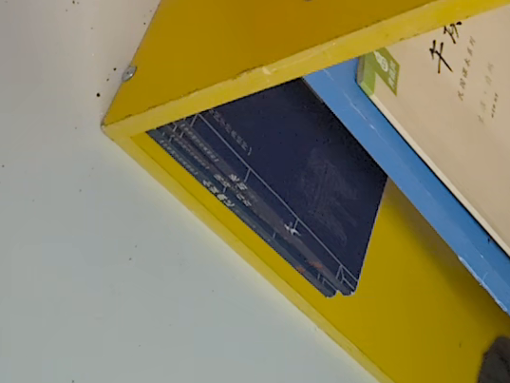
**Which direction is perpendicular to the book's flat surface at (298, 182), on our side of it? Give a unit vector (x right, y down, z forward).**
(0.72, -0.10, -0.68)

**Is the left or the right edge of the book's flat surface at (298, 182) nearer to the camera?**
left

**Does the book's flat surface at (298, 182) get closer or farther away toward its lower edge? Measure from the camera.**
closer

